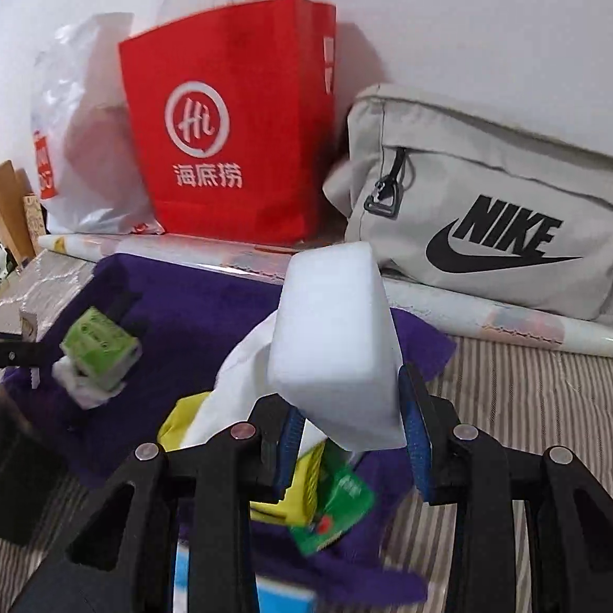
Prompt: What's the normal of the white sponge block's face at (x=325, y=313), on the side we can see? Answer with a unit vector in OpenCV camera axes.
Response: (-0.26, -0.64, -0.72)

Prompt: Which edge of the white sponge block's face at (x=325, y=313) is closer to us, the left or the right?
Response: The right edge

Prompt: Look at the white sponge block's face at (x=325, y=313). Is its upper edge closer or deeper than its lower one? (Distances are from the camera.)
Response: Deeper

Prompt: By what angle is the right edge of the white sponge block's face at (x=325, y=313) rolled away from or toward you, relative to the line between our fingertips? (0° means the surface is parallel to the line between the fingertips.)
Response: 9° toward me

